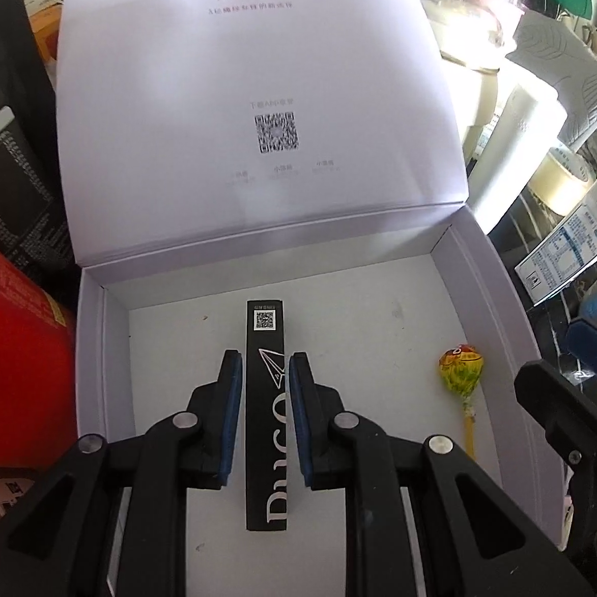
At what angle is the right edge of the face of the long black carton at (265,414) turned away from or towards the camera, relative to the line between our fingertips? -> 1 degree away
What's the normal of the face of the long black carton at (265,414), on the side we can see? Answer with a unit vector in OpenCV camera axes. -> x=0.14, y=-0.42, z=-0.89
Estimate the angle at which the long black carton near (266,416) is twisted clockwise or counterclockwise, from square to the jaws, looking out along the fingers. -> 2 degrees clockwise
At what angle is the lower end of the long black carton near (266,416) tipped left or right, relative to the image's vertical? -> 1 degree left
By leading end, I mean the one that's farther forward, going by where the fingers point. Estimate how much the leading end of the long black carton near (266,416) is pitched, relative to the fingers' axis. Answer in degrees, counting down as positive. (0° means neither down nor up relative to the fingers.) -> -46
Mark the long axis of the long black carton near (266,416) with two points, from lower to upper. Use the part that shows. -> (263,531) and (268,300)
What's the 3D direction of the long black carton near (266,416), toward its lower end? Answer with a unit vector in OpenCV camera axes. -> x=0.03, y=0.91, z=-0.42
